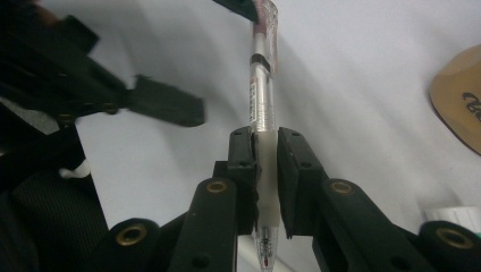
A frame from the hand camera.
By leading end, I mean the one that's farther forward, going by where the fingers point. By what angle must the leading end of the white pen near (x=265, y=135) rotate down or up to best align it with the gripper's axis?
turn it down by 56 deg
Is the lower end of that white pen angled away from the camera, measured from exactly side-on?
no
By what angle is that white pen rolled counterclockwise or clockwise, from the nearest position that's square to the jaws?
0 deg
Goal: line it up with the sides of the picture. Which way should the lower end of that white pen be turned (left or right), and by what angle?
turn it left by 2 deg
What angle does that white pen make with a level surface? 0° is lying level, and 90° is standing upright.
2 deg
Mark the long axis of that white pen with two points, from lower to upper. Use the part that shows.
(x=269, y=271) and (x=261, y=0)
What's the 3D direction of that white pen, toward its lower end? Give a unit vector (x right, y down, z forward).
(0.00, 0.96, -0.28)
